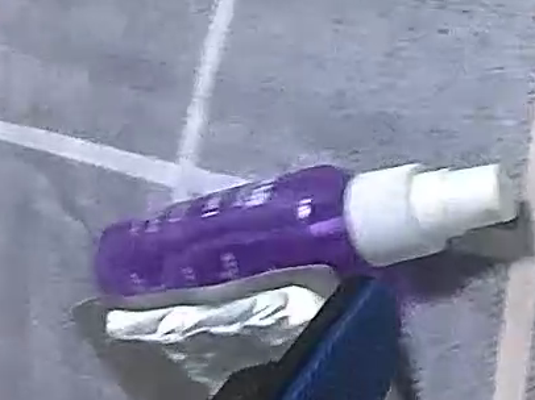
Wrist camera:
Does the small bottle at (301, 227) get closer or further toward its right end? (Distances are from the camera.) Closer
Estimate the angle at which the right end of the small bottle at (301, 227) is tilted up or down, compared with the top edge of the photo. Up by 9°
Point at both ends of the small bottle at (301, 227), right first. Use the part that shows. (515, 192) and (91, 257)
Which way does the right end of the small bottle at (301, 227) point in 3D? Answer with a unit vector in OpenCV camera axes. [0.86, -0.15, -0.48]
